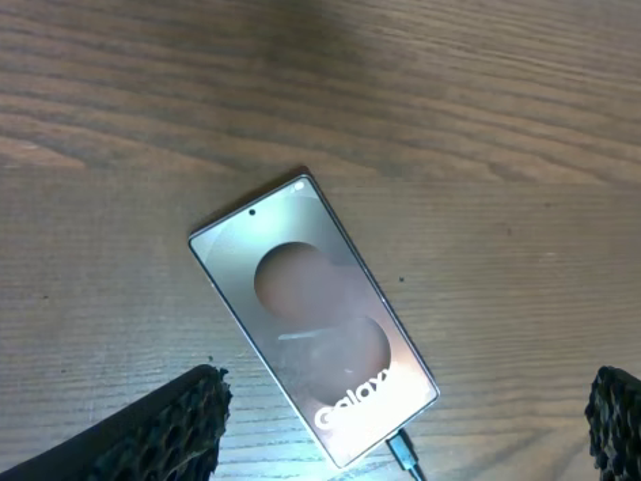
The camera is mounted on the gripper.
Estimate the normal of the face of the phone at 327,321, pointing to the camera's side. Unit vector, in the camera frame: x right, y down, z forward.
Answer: [0.09, -0.01, -1.00]
